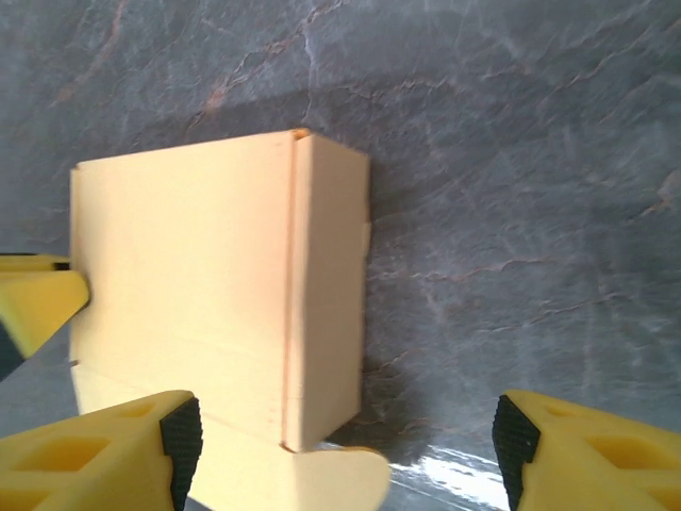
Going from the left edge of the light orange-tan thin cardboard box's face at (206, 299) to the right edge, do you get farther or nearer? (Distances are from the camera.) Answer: Nearer
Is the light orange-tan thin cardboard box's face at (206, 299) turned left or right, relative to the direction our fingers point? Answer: Left
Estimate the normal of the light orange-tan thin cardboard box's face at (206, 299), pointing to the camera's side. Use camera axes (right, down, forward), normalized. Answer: [-0.55, 0.02, -0.84]
